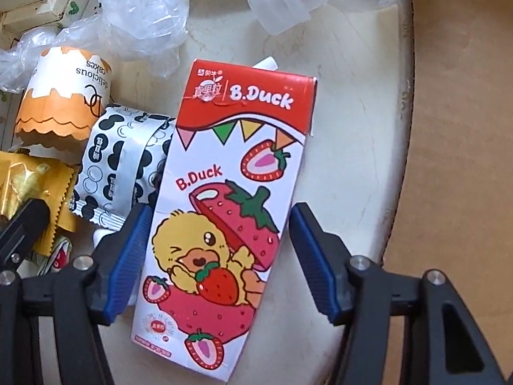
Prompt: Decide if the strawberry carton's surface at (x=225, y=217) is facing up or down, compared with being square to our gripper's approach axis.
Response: Up.

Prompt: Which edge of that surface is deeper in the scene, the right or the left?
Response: The left edge.

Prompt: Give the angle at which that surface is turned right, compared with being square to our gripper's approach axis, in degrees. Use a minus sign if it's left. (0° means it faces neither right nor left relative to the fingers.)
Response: -18

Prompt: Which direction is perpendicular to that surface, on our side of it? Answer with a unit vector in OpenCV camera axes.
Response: (-0.16, 0.04, -0.99)

